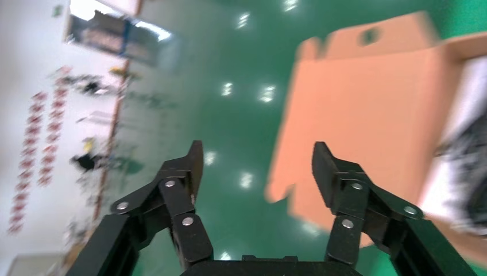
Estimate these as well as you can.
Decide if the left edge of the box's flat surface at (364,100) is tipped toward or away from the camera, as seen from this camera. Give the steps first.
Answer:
Normal (right, down, forward): x=-0.78, y=-0.14, z=-0.61
Result: away
